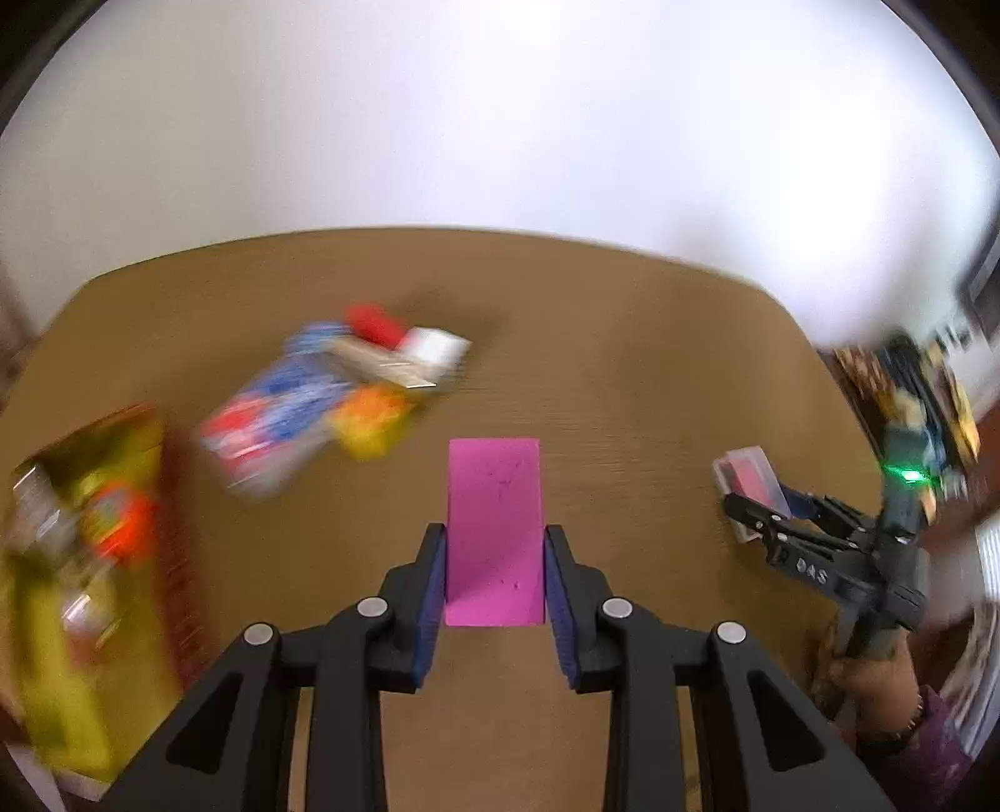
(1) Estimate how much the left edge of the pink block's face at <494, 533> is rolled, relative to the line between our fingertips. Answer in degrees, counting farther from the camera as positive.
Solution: -1
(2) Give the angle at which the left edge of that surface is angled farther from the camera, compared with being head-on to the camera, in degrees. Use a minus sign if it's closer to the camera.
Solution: -1
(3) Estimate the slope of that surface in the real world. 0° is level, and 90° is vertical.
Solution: 15 degrees
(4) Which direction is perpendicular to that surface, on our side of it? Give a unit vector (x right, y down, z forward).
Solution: [0.02, -0.41, -0.91]
